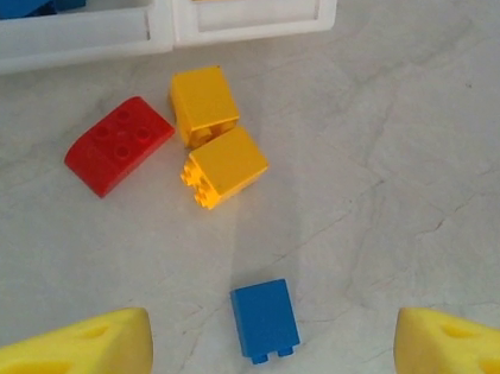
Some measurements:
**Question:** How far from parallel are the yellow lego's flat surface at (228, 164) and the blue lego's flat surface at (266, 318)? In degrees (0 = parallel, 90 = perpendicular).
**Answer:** 2 degrees.

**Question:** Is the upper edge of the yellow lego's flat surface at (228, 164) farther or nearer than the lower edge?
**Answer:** Farther.

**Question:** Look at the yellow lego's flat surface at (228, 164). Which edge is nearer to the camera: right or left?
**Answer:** Left.

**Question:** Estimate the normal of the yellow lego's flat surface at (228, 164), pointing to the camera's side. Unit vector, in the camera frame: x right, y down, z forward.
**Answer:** x=0.26, y=-0.27, z=-0.93

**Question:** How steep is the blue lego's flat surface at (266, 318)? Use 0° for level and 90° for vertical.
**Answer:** 2 degrees.

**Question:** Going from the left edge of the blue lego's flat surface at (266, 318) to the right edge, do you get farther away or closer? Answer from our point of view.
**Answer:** Farther away.

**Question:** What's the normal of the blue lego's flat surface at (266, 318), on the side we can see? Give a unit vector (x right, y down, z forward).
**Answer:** x=0.23, y=-0.27, z=-0.93

